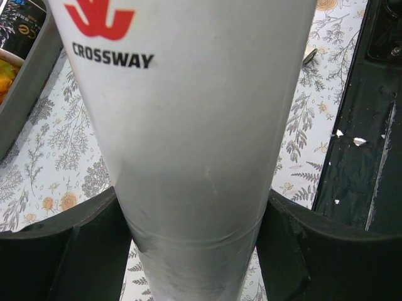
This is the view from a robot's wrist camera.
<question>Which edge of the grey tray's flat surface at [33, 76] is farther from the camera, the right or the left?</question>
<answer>The right edge</answer>
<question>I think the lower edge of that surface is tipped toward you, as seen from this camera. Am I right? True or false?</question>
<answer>False</answer>
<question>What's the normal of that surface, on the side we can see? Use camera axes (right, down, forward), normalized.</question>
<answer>x=0.94, y=0.34, z=0.06</answer>
